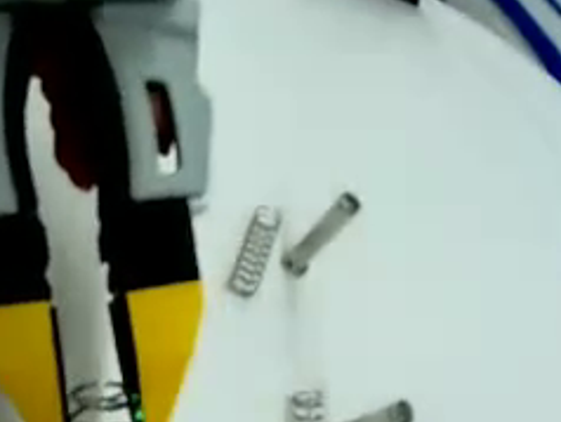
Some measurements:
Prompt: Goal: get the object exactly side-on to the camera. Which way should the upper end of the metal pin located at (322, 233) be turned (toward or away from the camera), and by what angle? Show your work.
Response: Ends: upper (356, 198); lower (287, 268)
Axis, lower to upper (right, down, forward): (0.45, -0.55, -0.70)
Result: turn it 44° away from the camera

